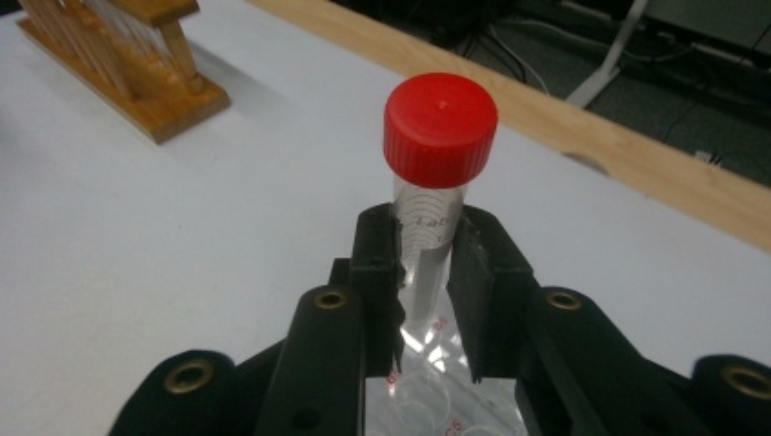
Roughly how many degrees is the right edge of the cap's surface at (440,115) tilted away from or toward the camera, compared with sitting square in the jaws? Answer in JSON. {"direction": "toward", "degrees": 4}
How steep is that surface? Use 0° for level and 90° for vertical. 7°.
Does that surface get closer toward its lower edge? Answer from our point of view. Yep.
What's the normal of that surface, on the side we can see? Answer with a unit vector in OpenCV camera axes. [-0.06, -0.54, -0.84]
